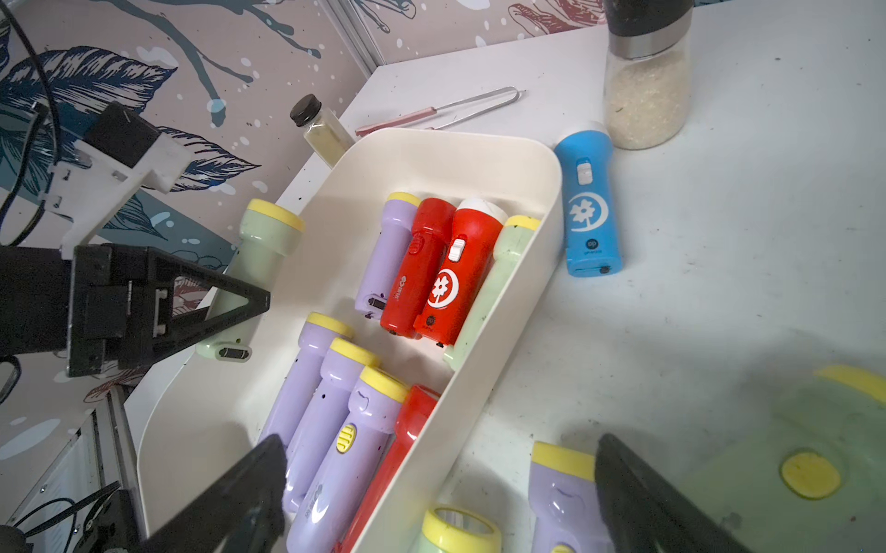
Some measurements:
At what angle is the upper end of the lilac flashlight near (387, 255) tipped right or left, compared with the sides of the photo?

Right by 18 degrees.

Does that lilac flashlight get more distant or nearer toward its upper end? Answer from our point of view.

More distant.

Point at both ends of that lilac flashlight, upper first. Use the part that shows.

(407, 192) and (367, 318)

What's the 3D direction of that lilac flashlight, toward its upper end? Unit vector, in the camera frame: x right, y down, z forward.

(0.24, -0.91, 0.33)

